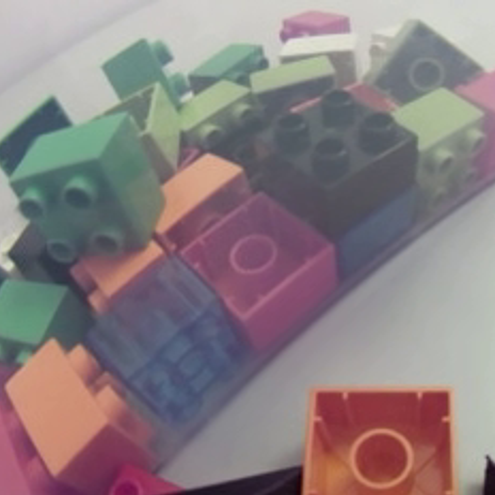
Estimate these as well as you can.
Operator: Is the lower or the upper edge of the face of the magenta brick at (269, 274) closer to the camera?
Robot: upper
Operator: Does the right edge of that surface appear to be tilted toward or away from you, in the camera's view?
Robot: away
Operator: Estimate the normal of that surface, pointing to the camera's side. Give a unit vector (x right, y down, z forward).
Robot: [0.59, 0.49, -0.64]
